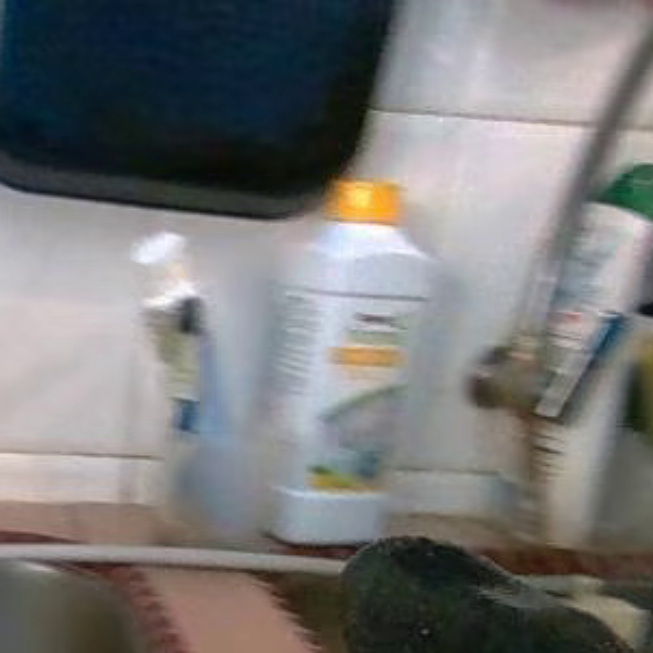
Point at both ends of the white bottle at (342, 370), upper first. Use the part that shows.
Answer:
(368, 181) and (318, 546)
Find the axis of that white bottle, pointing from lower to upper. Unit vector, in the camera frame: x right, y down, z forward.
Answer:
(0.09, -1.00, -0.02)
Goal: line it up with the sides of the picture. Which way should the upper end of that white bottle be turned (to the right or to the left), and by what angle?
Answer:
turn it to the left by 8°
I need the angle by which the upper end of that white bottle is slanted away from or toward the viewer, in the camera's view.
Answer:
toward the viewer by 4°
